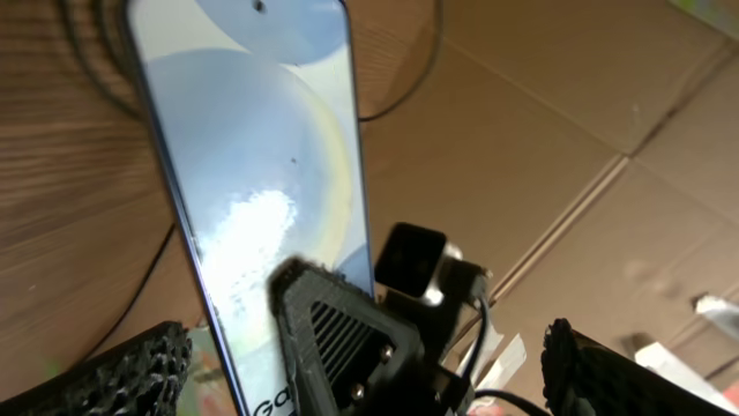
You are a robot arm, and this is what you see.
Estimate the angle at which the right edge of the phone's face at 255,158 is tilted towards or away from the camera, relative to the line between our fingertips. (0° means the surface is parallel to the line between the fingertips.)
46 deg away.
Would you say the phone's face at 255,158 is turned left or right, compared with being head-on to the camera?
Right.
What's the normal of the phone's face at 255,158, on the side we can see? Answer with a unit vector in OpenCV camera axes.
[0.71, 0.21, -0.67]
